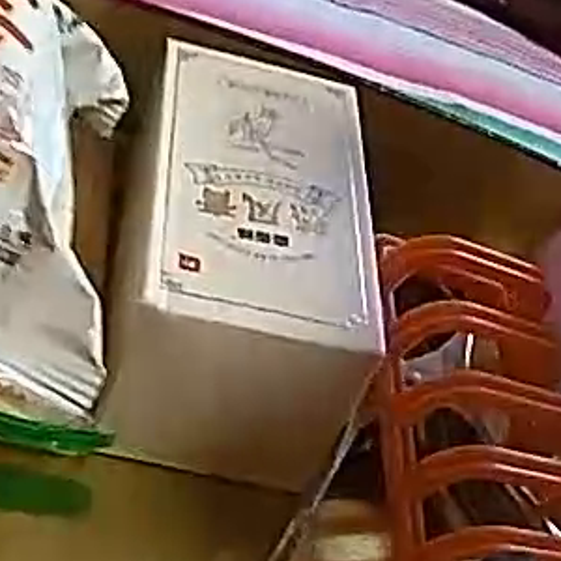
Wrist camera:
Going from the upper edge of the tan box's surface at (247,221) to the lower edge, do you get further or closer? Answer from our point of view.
Closer
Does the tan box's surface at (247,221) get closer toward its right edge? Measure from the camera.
No
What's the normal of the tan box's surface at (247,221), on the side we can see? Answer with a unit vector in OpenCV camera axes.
(0.35, -0.67, -0.65)
